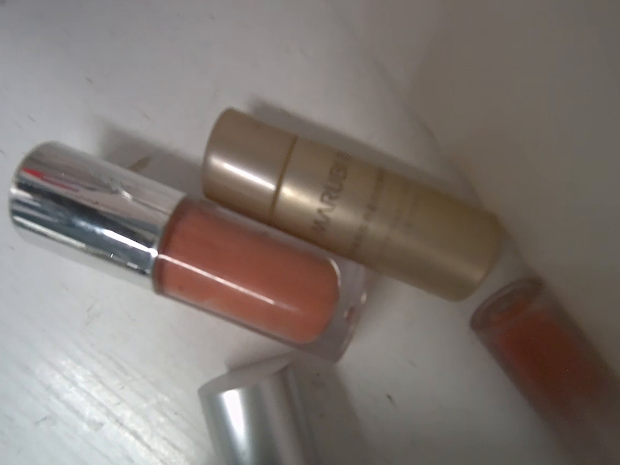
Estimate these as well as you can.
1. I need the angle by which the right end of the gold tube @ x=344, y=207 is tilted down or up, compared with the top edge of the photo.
25° down
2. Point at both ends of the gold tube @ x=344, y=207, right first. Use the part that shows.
x=487, y=273 and x=207, y=143
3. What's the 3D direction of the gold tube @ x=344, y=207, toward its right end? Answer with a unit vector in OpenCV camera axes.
x=0.92, y=0.40, z=-0.01
